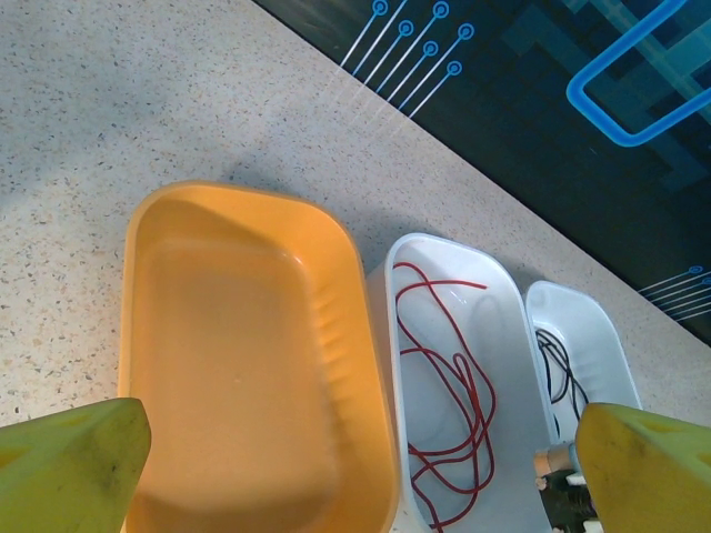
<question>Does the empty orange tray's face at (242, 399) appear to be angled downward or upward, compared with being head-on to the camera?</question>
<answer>Upward.</answer>
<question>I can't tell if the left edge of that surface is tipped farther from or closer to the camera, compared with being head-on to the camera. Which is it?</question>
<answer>Closer to the camera.</answer>
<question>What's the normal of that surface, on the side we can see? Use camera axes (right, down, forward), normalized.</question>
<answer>[0.51, -0.40, -0.76]</answer>
